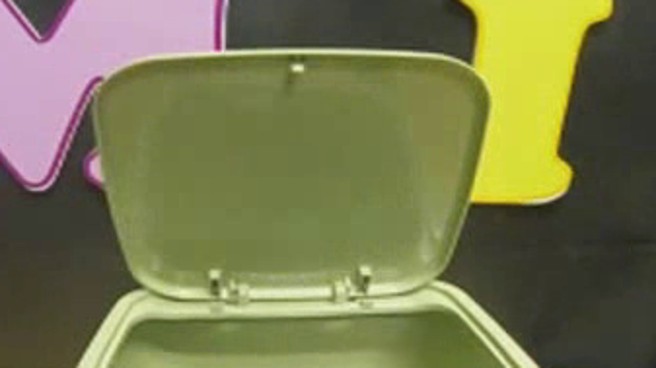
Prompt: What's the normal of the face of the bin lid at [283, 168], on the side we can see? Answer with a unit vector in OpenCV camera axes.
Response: x=0.18, y=0.35, z=-0.92

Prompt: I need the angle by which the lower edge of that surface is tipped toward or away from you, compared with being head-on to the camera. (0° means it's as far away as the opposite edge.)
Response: 19° away from me

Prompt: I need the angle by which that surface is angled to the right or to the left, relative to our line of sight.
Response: 7° to the right

